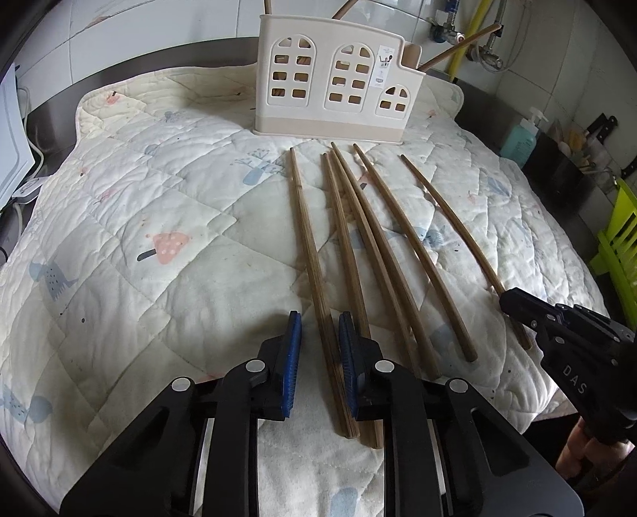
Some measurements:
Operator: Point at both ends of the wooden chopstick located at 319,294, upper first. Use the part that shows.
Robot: 290,148 and 349,438
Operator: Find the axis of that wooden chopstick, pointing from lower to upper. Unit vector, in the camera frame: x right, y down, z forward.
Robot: [-0.18, -0.81, 0.56]
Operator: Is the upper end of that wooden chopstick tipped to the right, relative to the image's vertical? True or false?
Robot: false
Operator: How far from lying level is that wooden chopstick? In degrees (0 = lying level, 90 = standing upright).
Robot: 0 deg
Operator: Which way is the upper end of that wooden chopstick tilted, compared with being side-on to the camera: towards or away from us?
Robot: away
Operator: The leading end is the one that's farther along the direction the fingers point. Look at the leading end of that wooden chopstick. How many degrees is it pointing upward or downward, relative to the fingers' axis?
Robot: up by 39 deg
